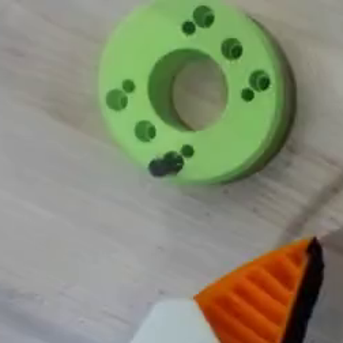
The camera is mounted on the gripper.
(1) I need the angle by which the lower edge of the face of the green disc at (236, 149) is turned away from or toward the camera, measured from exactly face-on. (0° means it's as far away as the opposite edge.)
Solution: 3° toward
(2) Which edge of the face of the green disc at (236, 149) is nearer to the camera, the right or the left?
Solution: Right
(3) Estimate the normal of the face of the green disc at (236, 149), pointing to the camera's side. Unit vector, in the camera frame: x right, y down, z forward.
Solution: x=-0.45, y=0.00, z=-0.89
